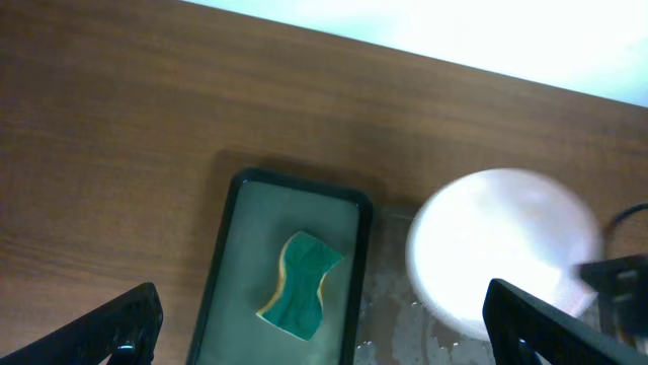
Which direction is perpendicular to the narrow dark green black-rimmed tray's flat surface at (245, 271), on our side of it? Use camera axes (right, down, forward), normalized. [0.19, -0.26, -0.95]
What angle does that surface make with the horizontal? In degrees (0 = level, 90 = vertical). 1°
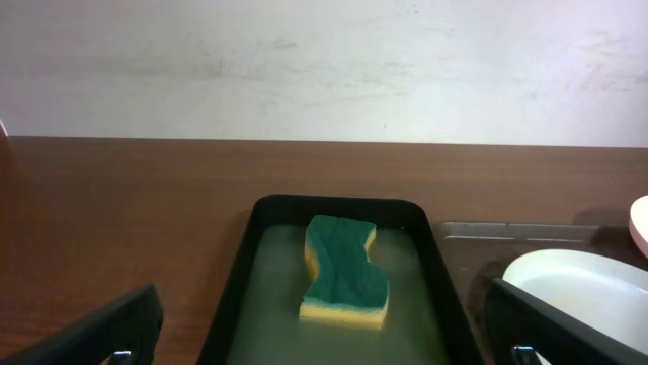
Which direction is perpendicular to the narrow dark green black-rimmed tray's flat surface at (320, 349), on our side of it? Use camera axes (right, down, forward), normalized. [0.04, -0.87, -0.50]
